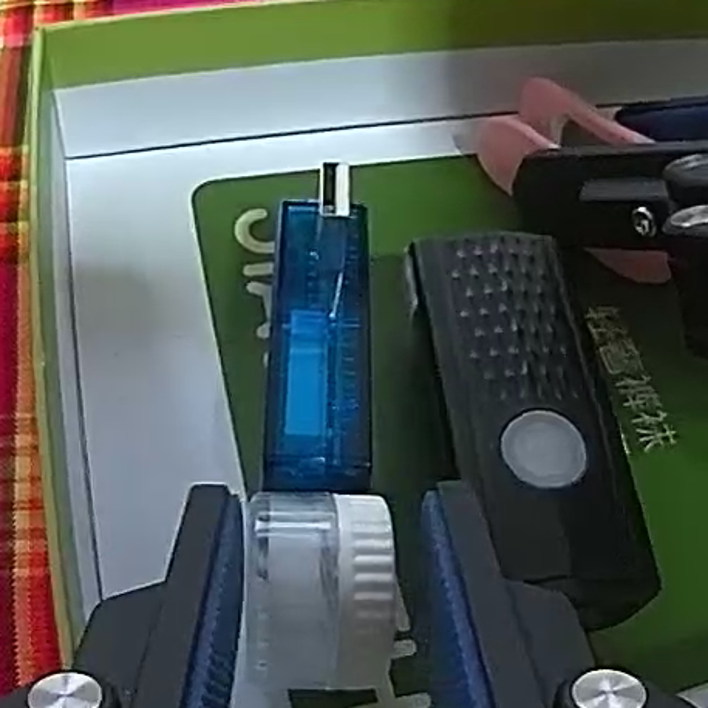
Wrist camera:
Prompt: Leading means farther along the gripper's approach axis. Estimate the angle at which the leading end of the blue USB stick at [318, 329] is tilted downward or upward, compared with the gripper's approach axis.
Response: 36 deg up

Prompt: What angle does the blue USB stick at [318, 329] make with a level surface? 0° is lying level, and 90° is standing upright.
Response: 1 deg

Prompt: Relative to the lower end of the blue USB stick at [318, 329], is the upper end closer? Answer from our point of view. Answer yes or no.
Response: No

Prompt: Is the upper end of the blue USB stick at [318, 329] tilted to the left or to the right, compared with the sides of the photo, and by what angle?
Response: 1 deg right

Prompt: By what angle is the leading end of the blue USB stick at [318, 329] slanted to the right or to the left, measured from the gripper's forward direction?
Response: 1 deg right

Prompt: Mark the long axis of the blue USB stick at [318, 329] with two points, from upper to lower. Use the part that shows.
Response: [320, 166] and [316, 492]

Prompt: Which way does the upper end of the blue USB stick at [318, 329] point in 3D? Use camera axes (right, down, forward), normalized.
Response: (-0.01, -0.84, 0.55)

